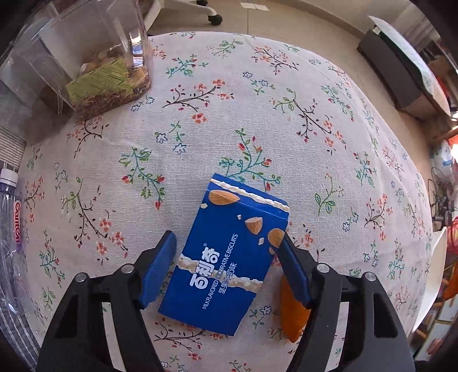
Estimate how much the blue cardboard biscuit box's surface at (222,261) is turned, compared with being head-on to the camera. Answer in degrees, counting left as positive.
-3
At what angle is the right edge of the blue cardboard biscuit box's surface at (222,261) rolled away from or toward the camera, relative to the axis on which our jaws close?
3° away
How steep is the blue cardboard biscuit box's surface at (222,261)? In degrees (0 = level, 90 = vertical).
3°
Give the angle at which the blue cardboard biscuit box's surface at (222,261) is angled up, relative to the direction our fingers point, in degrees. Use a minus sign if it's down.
23
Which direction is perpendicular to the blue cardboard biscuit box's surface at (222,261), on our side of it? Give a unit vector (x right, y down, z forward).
[0.09, -0.15, -0.98]
